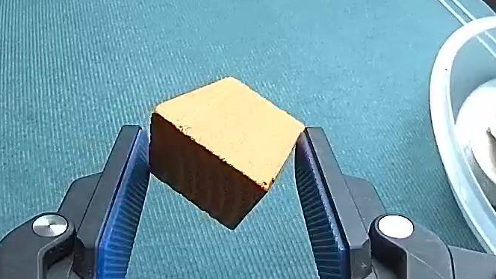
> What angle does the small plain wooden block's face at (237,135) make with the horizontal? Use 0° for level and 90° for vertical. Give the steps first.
Normal (right, down, forward): (0.33, -0.74, -0.59)
Up: (0.16, -0.57, -0.81)
Result: 19 degrees.
